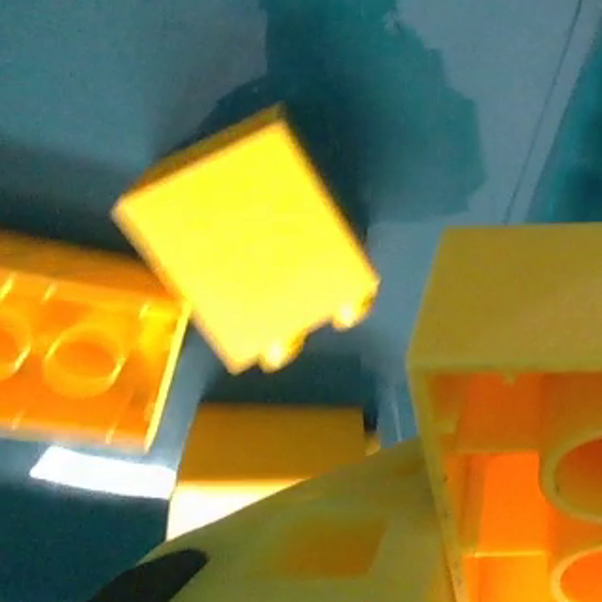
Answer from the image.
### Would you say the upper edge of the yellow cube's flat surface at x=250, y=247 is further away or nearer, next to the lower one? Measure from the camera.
Nearer

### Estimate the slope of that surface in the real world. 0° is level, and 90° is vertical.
1 deg

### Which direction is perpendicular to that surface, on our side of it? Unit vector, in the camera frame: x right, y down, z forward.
[-0.02, 0.36, -0.93]

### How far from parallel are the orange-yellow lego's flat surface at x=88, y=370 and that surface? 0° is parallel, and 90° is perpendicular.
2 deg

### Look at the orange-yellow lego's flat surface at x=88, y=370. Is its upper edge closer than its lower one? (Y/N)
Y

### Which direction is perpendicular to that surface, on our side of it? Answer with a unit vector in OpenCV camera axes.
[-0.04, 0.33, -0.94]

